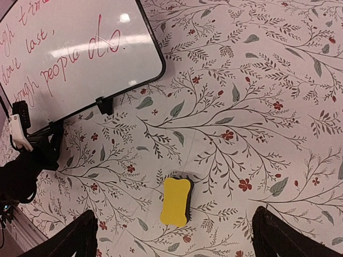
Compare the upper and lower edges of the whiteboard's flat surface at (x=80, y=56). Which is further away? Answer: lower
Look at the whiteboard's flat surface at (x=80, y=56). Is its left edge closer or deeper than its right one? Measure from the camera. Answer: deeper
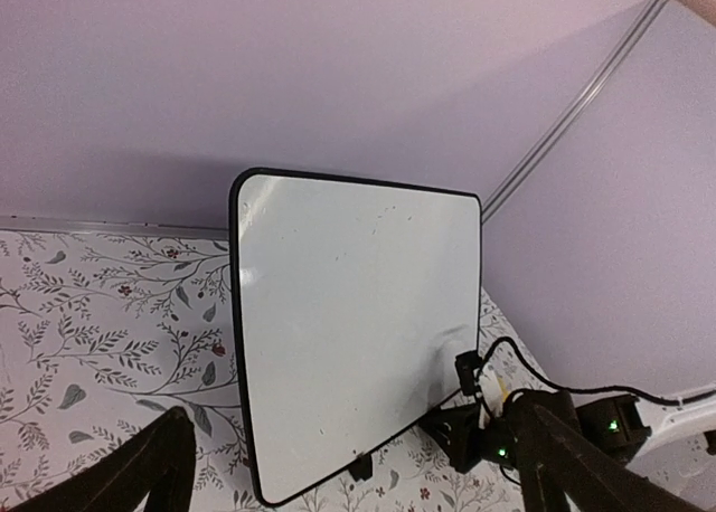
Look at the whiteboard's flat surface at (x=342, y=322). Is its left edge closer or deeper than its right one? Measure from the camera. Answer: closer
